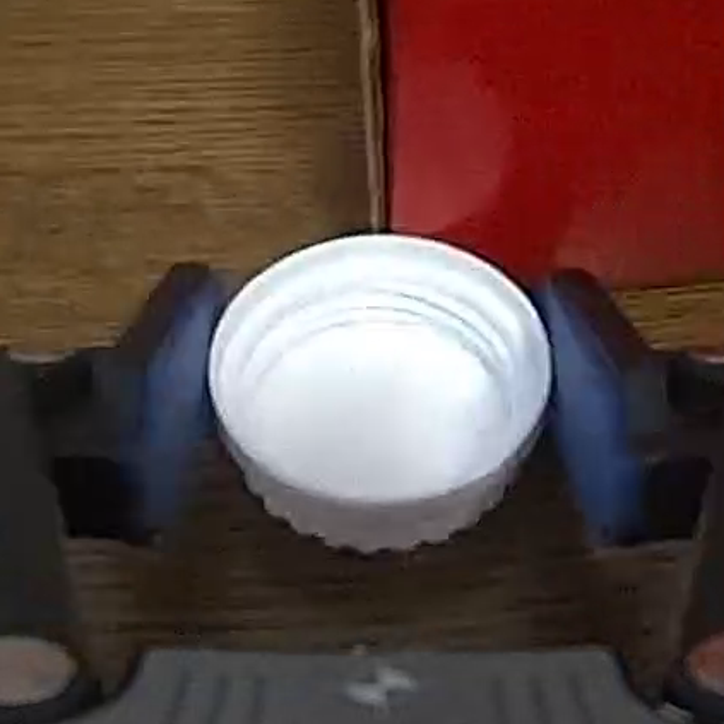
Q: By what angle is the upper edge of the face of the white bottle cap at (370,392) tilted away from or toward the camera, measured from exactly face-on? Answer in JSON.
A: {"direction": "away", "degrees": 24}
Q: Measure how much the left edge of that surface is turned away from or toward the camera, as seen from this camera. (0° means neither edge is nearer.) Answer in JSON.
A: {"direction": "toward", "degrees": 4}
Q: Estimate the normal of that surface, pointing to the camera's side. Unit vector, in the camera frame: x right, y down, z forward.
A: [0.06, -0.42, -0.90]
